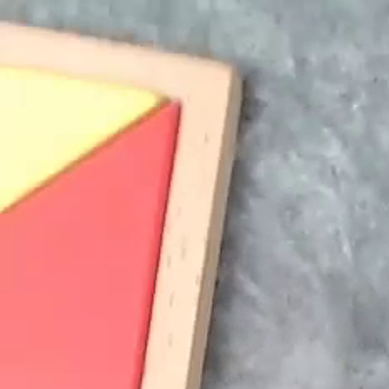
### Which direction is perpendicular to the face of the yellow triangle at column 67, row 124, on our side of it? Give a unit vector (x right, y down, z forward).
(-0.32, -0.25, -0.91)

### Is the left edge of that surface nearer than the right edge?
No

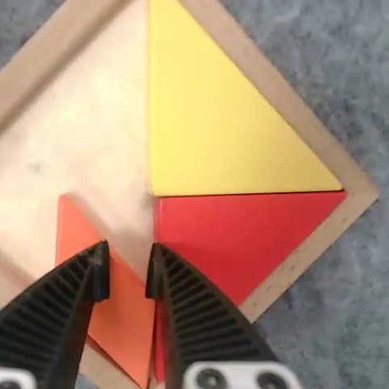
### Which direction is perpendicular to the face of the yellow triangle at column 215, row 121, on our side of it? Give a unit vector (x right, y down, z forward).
(0.27, 0.11, -0.96)

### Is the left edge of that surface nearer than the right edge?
Yes

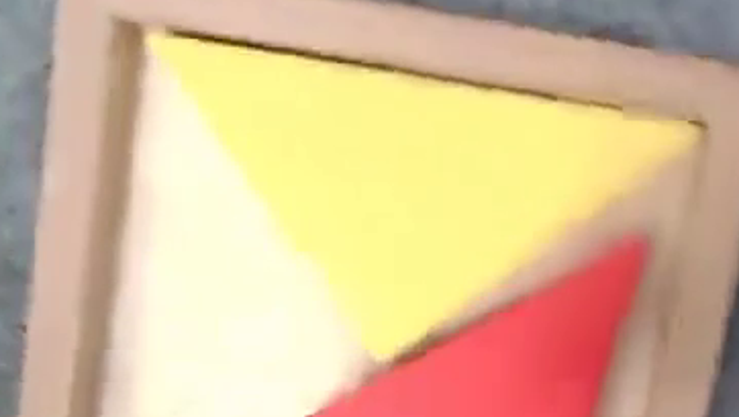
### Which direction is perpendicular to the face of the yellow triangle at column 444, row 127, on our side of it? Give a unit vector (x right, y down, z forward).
(-0.23, 0.03, -0.97)

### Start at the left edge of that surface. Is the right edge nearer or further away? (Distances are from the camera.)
Nearer

